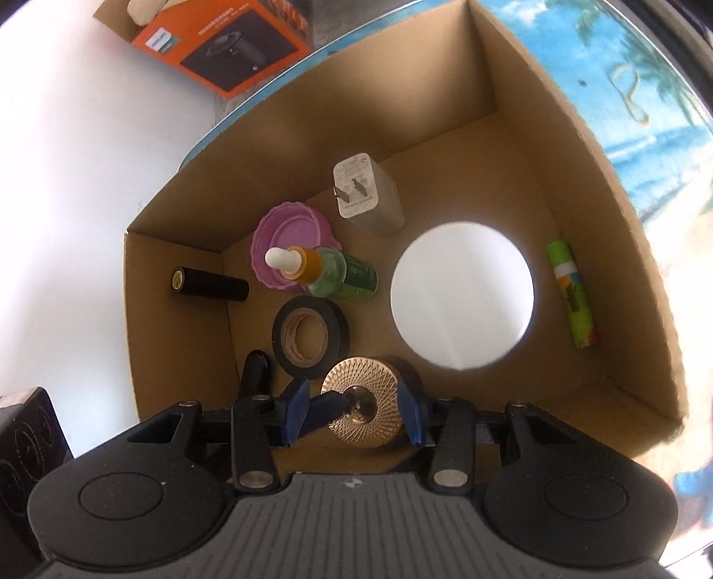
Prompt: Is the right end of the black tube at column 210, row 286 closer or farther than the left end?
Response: Farther

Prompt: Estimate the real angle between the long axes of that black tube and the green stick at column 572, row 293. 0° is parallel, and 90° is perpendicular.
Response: 89°

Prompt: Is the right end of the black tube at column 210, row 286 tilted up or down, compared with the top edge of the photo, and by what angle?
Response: 11° down

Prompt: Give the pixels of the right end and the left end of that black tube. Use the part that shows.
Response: column 250, row 293 and column 171, row 278

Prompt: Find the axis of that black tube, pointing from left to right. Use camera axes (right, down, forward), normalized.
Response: x=0.46, y=0.15, z=0.87

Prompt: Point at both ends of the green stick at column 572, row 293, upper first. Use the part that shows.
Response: column 554, row 241 and column 586, row 347

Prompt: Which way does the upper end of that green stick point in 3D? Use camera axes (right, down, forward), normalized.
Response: x=-0.21, y=-0.94, z=0.26

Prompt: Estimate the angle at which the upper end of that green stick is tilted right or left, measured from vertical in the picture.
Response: 17° left

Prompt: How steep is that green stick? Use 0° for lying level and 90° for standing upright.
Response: 1°

